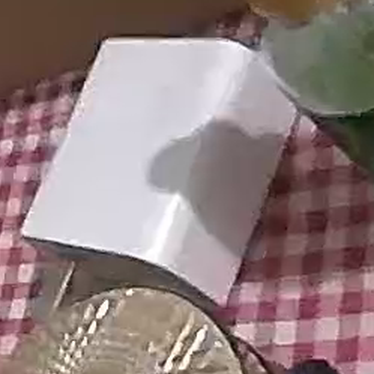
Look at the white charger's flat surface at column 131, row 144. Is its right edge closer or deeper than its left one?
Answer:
Closer
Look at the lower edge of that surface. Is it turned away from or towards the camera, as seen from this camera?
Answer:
Towards
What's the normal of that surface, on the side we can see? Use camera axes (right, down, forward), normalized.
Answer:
x=-0.54, y=-0.44, z=-0.72
